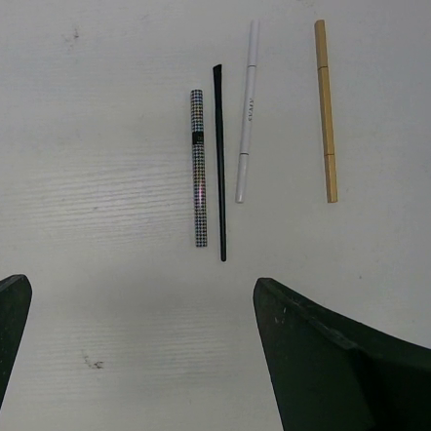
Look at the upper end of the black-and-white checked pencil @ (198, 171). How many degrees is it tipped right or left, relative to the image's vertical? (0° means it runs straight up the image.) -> left by 2 deg
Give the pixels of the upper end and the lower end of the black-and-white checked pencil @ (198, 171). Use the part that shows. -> (196, 90) and (201, 247)
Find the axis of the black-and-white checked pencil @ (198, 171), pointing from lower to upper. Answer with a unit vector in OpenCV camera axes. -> (-0.04, -1.00, 0.04)
